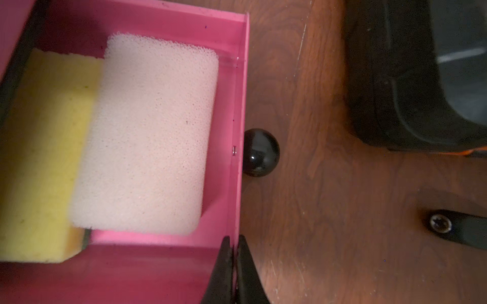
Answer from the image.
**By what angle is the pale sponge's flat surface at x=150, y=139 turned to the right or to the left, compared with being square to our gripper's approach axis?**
12° to the right

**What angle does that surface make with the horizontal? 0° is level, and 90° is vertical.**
5°

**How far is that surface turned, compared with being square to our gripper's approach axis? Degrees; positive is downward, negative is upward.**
-36

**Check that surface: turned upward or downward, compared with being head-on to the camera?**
upward

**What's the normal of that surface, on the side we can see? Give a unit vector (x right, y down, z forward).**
x=0.21, y=-0.14, z=-0.97

